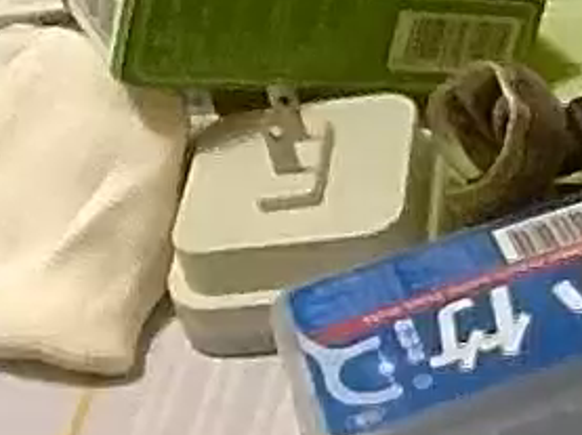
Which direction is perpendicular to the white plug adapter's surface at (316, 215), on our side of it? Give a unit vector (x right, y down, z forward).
(-0.25, -0.73, -0.63)
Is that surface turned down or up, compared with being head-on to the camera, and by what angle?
49 deg up
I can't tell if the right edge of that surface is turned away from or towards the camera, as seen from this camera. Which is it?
Towards the camera
